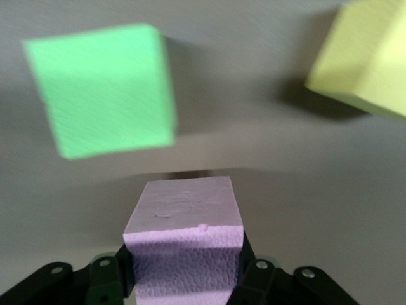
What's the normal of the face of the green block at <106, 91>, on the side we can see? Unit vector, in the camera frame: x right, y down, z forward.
x=0.06, y=0.30, z=-0.95

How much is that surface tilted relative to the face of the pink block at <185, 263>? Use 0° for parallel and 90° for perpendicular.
2°

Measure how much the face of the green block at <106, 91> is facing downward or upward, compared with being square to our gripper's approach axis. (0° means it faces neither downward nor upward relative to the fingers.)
13° down

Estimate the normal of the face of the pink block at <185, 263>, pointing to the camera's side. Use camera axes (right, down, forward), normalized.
x=0.03, y=0.27, z=-0.96

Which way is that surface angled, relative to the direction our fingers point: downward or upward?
down

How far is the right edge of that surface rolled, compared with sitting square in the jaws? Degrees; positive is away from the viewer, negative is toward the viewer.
2

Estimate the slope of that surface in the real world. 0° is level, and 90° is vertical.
3°

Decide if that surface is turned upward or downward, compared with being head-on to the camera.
down

